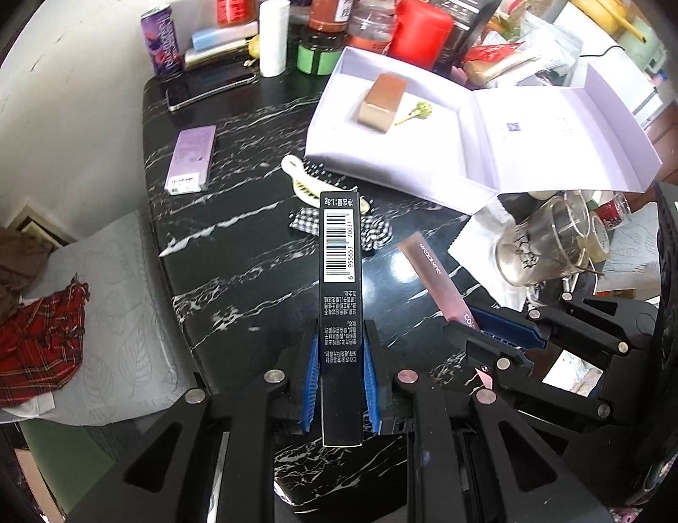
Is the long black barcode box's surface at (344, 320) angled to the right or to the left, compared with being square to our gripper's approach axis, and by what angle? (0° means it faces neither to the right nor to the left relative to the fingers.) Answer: 0°
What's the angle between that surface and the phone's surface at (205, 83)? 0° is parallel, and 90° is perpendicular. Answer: 12°
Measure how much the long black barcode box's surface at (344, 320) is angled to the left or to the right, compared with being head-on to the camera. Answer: right by 3°
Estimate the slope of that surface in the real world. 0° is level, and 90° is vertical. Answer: 11°
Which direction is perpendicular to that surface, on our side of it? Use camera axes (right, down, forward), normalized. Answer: (0.03, -0.16, -0.99)
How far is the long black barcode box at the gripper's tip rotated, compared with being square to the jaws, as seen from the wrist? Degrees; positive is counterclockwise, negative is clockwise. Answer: 1
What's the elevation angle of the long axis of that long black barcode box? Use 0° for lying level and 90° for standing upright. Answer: 8°
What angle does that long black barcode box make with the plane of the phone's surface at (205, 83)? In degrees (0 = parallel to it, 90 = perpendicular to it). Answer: 9°
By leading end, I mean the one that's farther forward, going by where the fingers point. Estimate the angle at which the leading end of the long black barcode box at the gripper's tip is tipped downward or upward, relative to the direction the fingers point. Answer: up by 65°
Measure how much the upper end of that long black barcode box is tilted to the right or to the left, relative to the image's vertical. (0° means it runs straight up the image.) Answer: left by 1°
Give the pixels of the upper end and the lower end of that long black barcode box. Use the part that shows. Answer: (339, 190) and (343, 446)
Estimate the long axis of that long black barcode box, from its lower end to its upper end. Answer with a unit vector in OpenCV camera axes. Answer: (-0.01, -0.99, 0.16)
